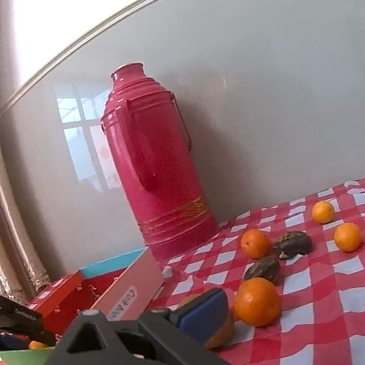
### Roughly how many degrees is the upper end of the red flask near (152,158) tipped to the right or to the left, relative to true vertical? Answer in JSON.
{"direction": "right", "degrees": 2}

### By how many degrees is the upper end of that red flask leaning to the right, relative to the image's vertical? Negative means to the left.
-18

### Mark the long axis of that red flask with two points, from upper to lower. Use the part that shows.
(128,64) and (187,251)

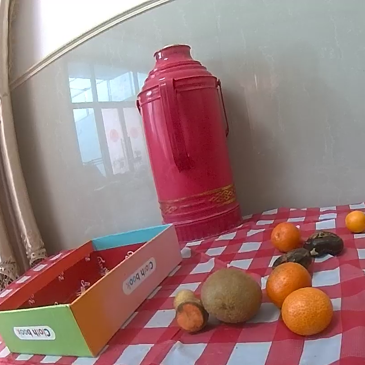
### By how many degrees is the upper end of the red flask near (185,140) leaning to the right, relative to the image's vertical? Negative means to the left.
-12

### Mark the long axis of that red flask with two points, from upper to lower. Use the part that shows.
(168,46) and (208,236)

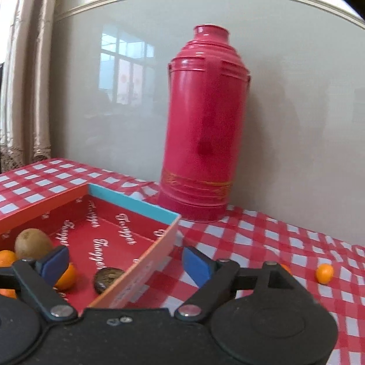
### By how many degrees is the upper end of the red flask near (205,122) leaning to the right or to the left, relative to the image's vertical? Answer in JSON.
{"direction": "right", "degrees": 6}

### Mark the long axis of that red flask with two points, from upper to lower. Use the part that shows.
(210,24) and (190,220)

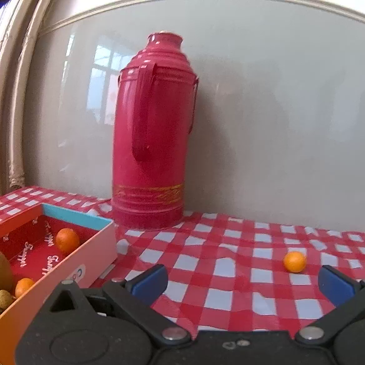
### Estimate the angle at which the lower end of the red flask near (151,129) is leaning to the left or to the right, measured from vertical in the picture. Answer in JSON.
{"direction": "left", "degrees": 6}

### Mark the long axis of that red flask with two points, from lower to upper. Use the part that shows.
(148,229) and (167,32)

